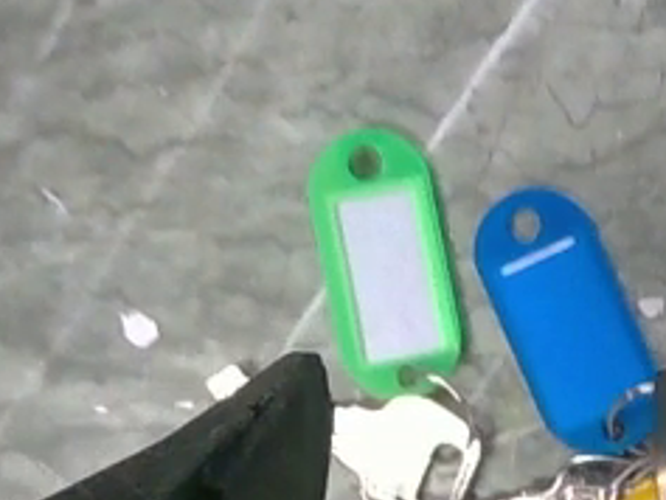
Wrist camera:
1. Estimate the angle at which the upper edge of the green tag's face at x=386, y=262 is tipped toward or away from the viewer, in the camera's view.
Away by 1 degree
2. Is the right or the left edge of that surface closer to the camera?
Right
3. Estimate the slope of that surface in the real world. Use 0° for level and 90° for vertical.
6 degrees
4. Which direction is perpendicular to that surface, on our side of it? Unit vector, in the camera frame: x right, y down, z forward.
[-0.26, -0.03, -0.96]
